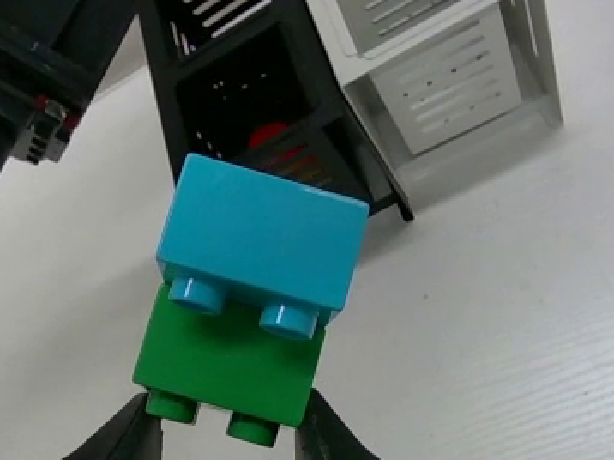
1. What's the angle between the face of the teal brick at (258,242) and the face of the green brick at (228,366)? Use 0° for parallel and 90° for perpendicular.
6 degrees.
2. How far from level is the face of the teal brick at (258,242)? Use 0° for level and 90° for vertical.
33 degrees.
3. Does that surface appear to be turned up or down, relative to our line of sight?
Up.
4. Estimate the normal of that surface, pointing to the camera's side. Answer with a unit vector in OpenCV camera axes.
x=0.12, y=-0.28, z=-0.95
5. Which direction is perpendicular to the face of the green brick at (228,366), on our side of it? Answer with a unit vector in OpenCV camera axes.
x=0.15, y=-0.19, z=-0.97
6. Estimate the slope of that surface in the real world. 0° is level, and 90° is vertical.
37 degrees.
